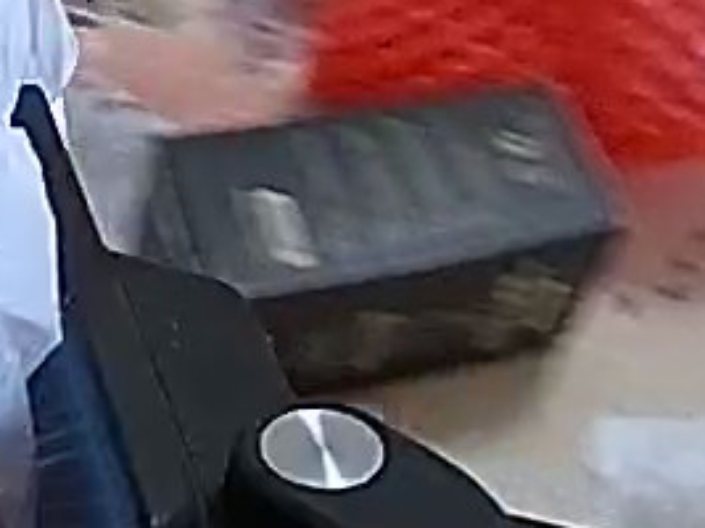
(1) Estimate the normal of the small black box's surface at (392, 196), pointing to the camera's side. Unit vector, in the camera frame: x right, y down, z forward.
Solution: x=0.23, y=-0.59, z=-0.78
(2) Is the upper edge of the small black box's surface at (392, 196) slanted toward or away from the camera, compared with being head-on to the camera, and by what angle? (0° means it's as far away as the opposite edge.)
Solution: Away by 40°
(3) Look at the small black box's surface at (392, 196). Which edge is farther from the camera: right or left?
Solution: Right
